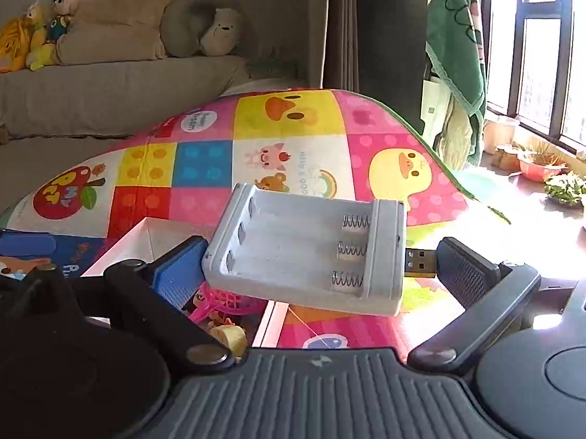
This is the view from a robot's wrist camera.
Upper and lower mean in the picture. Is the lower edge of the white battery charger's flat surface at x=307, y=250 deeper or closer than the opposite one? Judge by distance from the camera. Closer
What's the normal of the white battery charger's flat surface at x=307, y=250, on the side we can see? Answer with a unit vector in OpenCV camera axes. [-0.09, -0.64, -0.77]
